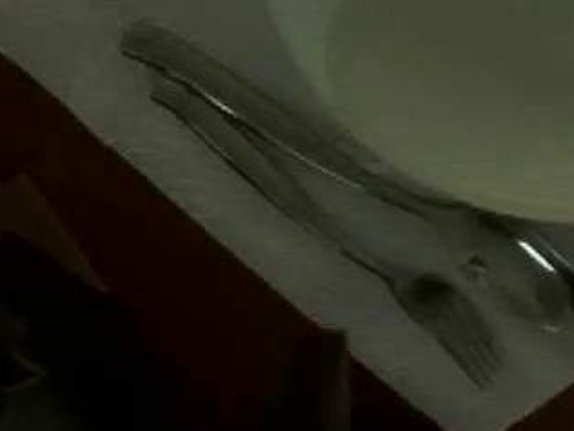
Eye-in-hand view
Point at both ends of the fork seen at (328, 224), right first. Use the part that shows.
(505, 367) and (146, 78)
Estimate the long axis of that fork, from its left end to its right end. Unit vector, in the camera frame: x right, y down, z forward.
x=0.78, y=0.63, z=0.08
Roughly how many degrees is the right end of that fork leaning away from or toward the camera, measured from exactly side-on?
6° away.
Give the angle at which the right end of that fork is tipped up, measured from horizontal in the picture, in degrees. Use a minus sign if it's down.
-39
